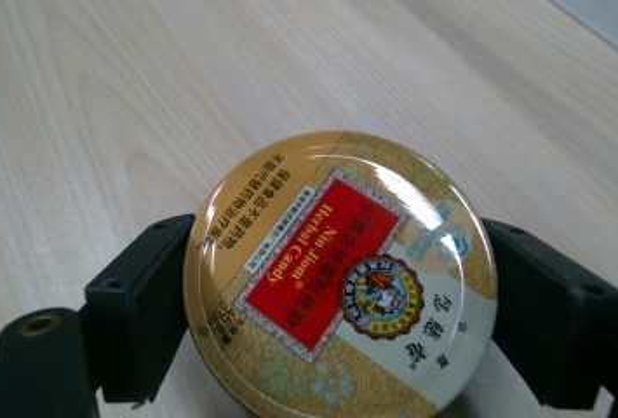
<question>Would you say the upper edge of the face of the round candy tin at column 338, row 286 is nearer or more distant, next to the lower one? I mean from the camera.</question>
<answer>more distant</answer>
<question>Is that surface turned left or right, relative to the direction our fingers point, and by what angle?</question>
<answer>3° left</answer>
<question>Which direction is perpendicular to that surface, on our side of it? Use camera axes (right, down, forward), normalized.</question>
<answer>(0.00, -0.35, -0.94)</answer>
